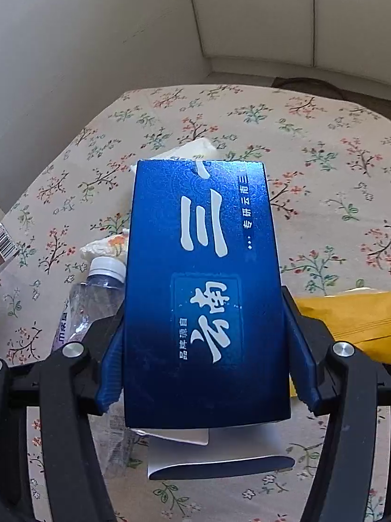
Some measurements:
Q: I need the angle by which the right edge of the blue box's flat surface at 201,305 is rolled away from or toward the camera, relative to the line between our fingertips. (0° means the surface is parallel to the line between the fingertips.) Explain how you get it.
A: Normal (right, down, forward): (0.05, -0.31, -0.95)
Line between the fingertips: (1.00, 0.01, -0.04)
Result: 5° away from the camera
